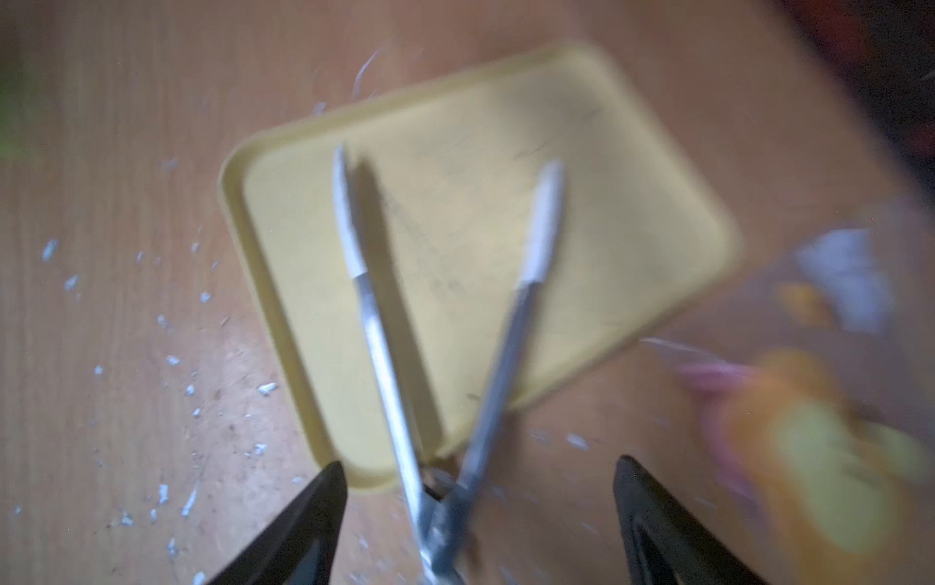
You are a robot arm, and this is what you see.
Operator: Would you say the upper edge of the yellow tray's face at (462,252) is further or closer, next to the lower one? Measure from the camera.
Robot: further
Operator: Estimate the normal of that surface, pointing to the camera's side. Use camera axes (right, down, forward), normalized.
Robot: x=0.11, y=-0.33, z=-0.94
